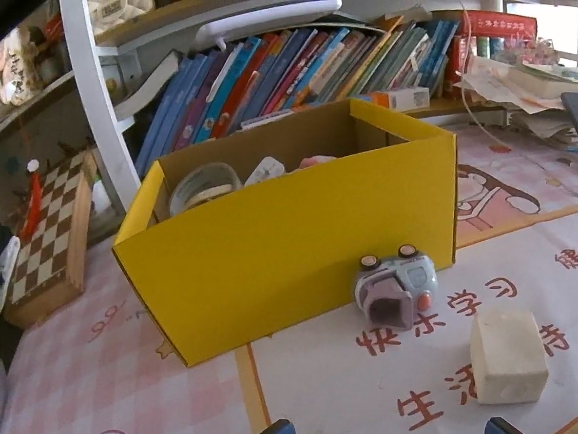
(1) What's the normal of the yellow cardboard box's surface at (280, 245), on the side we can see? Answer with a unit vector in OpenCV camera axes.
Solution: (0.21, 0.41, -0.89)
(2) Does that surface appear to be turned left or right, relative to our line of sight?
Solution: right
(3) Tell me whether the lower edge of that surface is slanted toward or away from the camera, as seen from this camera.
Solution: away from the camera
